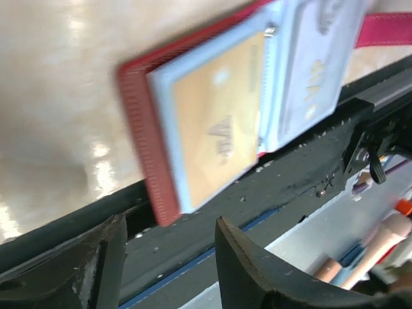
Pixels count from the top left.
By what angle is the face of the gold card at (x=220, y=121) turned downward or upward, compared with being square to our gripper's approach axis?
up by 8 degrees

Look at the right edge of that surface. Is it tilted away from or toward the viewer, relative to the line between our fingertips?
away

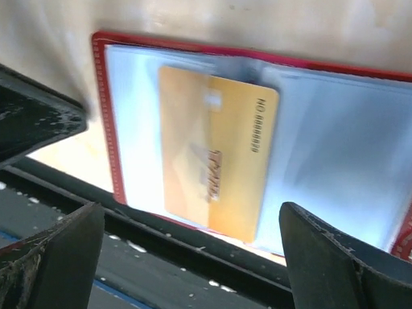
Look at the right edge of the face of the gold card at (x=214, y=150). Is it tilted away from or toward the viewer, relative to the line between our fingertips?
toward

